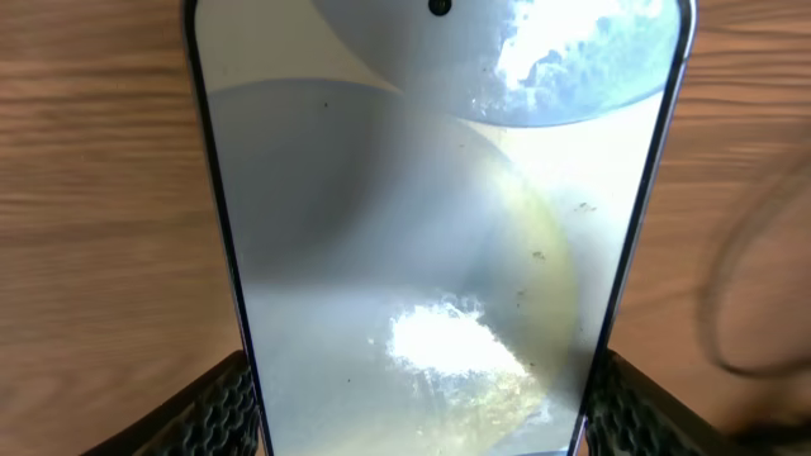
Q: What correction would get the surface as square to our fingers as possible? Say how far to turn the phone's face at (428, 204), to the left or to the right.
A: turn it 1° left
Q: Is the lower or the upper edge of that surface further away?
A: lower
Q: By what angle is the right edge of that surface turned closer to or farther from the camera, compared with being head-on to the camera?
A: 3° farther
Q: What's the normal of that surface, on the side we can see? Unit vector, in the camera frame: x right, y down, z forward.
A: [0.00, 0.37, -0.93]
